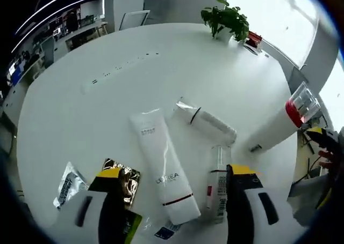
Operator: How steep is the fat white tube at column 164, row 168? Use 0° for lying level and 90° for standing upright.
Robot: 11°.
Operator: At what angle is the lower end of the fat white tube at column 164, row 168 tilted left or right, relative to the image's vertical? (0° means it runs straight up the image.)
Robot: Right by 22°.
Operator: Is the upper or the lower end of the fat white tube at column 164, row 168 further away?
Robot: The upper end.
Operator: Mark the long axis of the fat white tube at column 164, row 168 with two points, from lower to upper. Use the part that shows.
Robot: column 188, row 220 and column 145, row 111
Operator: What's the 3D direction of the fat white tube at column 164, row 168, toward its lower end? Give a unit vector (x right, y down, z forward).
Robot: (0.36, 0.70, -0.61)
